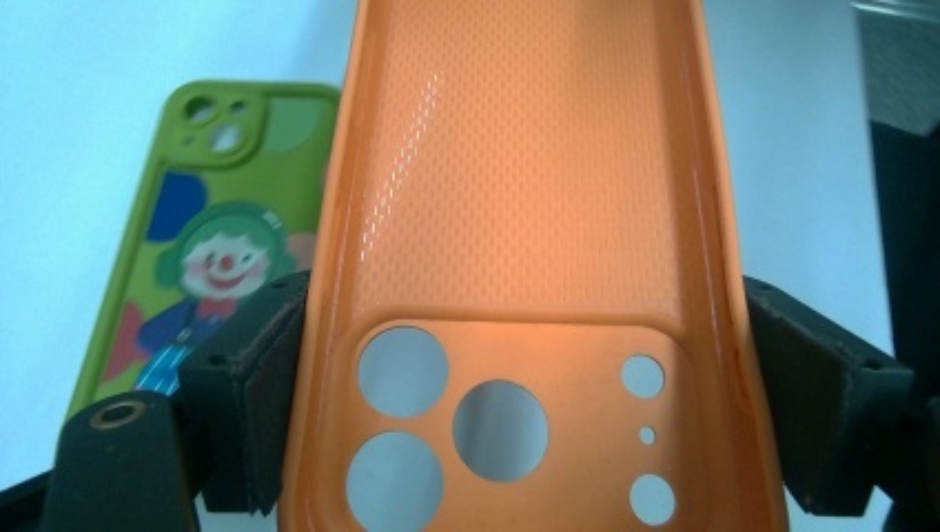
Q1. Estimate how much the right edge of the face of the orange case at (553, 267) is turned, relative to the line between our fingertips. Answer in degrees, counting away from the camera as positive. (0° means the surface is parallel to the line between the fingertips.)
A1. -1

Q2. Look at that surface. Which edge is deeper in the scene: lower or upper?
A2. Upper.

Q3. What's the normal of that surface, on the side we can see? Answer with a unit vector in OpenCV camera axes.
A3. x=-0.01, y=-0.37, z=-0.93

